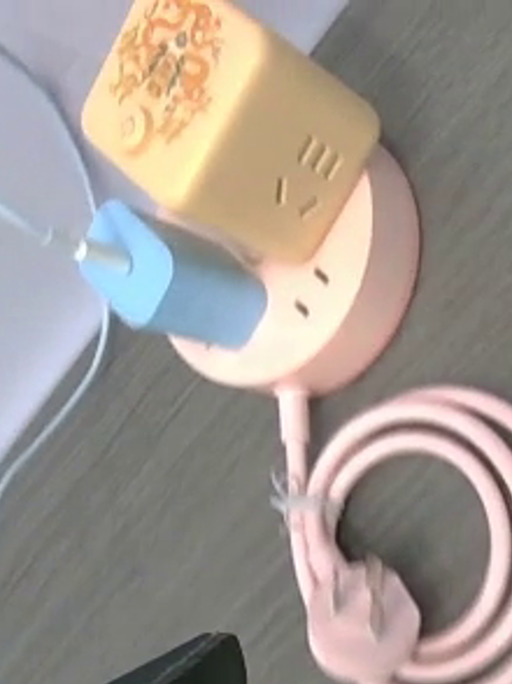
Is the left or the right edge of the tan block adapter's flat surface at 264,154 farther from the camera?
The right edge.
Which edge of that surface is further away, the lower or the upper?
The lower edge.
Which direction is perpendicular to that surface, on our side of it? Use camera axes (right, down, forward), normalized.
(0.48, 0.52, -0.71)
